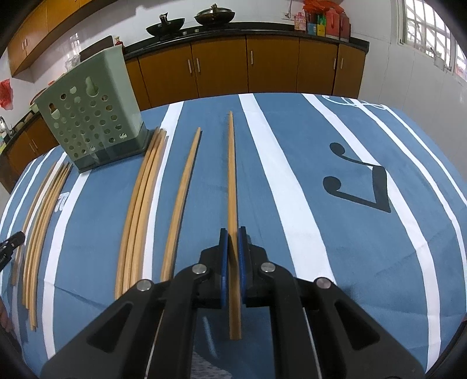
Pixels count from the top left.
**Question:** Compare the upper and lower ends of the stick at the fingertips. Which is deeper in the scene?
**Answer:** The upper end.

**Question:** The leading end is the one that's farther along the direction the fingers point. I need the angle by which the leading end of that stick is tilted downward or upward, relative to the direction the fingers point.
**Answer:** Upward by 36 degrees.

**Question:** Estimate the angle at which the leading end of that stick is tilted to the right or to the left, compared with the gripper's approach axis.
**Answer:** To the left by 1 degree.

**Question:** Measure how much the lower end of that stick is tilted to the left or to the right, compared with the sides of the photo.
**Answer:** To the right by 1 degree.

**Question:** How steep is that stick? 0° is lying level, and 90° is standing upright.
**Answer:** 0 degrees.

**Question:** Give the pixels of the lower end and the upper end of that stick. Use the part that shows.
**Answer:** (x=235, y=339) and (x=230, y=111)

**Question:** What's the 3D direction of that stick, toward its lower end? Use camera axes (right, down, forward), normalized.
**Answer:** [0.02, 0.78, -0.63]

